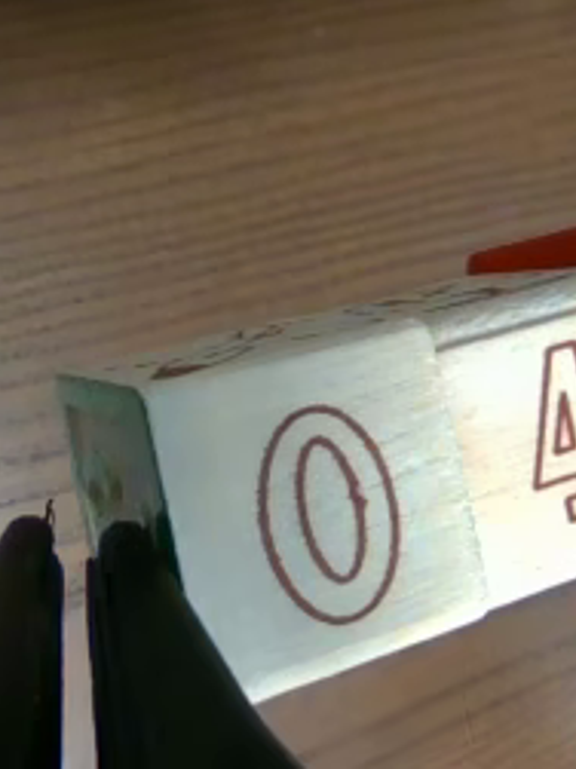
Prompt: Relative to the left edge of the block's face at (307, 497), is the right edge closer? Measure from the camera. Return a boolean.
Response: false

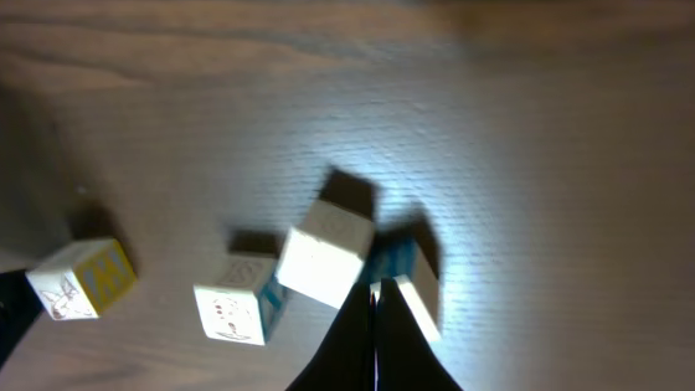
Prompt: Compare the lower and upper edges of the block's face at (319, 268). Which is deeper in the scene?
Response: the lower edge

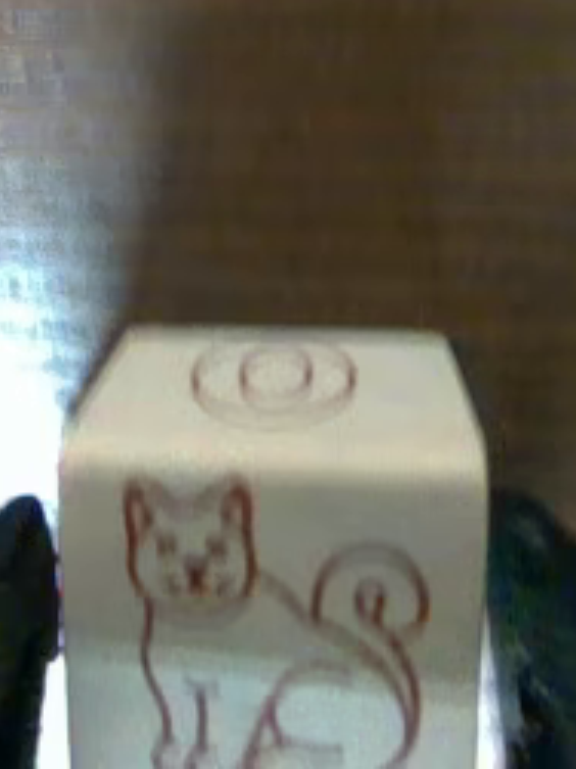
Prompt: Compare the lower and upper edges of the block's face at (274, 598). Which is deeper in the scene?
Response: the lower edge

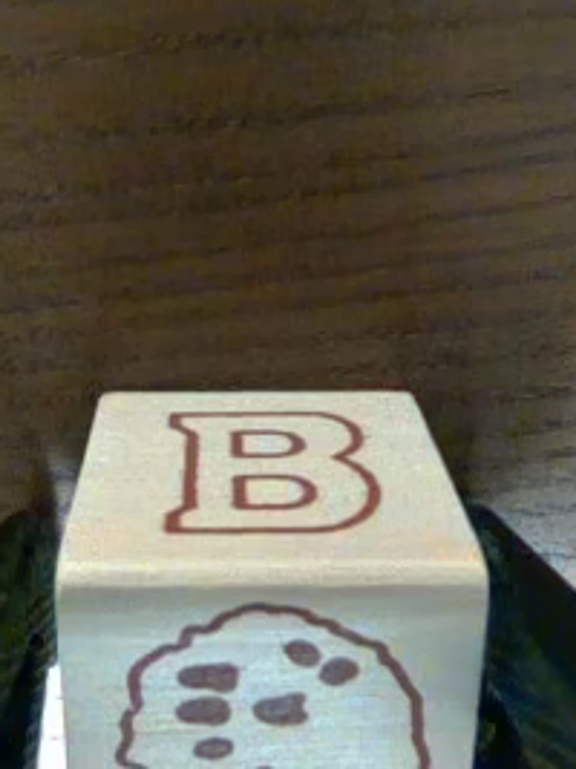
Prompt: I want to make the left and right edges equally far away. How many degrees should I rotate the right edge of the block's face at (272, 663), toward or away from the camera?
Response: turn it 6° toward the camera

